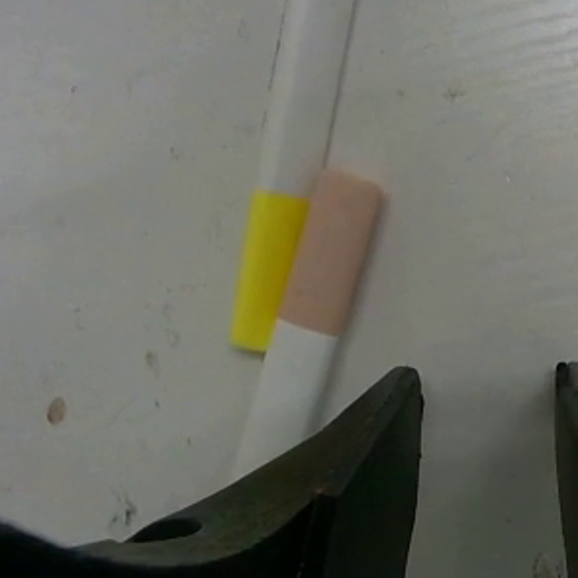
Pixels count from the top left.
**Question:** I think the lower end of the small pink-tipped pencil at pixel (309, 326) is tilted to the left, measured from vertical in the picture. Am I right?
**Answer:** Yes.

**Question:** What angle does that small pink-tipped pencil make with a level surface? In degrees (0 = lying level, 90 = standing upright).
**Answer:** 1 degree.

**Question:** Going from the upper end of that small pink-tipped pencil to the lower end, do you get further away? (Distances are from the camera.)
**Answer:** Yes.

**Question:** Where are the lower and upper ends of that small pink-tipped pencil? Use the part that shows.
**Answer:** (260, 482) and (356, 176)

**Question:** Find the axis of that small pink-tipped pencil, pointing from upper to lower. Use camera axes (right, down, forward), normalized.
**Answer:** (-0.28, 0.94, 0.19)

